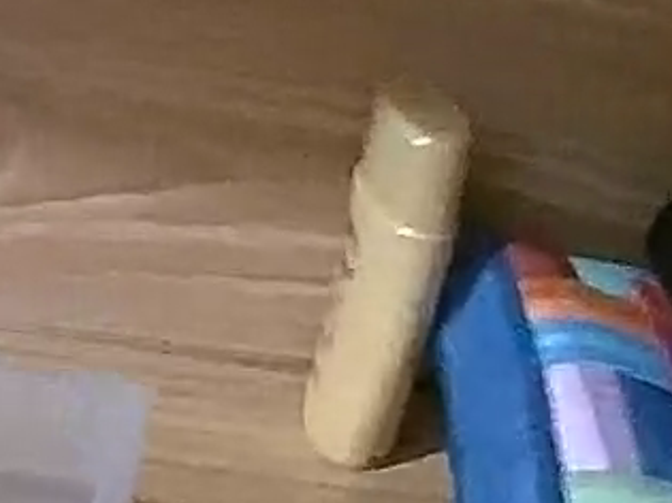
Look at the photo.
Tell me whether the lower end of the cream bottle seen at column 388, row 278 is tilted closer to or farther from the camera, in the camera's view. farther
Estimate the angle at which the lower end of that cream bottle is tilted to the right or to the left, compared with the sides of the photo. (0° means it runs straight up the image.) left by 14°
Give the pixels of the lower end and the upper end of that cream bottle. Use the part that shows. column 338, row 464 and column 429, row 89
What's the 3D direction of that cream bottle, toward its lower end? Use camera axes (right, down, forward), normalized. (-0.19, 0.85, 0.49)
